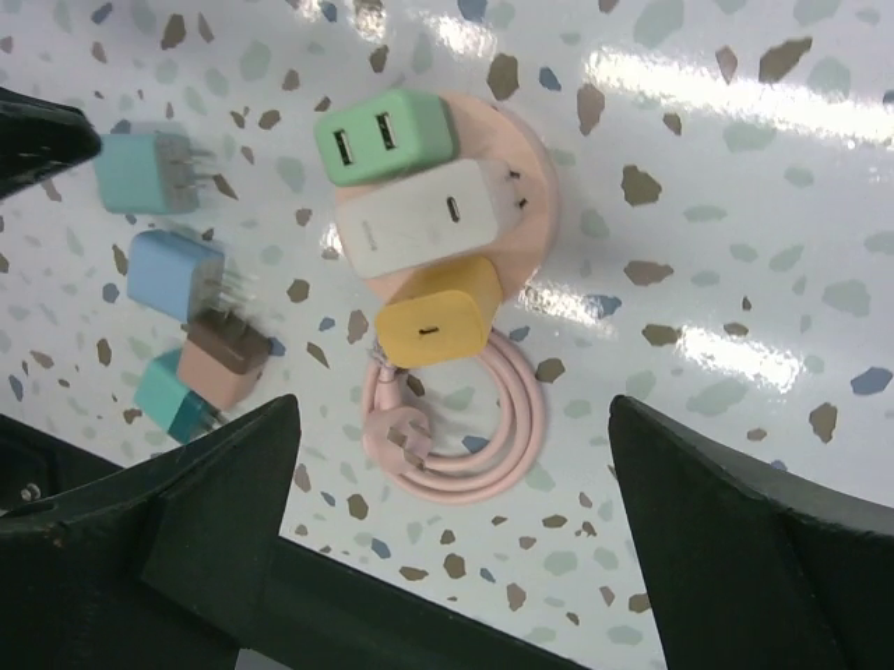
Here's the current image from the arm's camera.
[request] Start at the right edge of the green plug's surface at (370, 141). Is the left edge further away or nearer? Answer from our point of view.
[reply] Further away
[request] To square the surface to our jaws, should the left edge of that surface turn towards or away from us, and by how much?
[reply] Turn it towards us by 17°
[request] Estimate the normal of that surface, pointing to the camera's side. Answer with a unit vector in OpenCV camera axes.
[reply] [-0.32, 0.30, -0.90]
